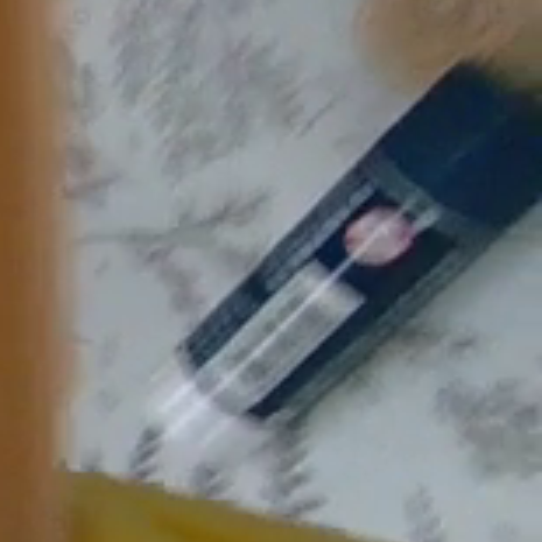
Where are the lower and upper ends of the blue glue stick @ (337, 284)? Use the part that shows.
(165, 464) and (525, 89)

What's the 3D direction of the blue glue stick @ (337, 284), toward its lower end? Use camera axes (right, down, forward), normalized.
(-0.59, 0.73, 0.35)

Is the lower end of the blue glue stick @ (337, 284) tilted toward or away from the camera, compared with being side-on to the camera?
Away

